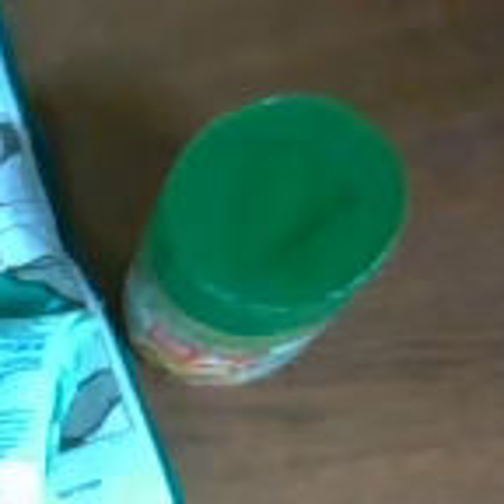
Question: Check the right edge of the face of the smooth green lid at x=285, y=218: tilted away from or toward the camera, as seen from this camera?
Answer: away

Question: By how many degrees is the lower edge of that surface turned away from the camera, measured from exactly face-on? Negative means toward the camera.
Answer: -20

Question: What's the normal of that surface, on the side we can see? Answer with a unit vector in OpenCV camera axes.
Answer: (0.18, -0.31, -0.93)

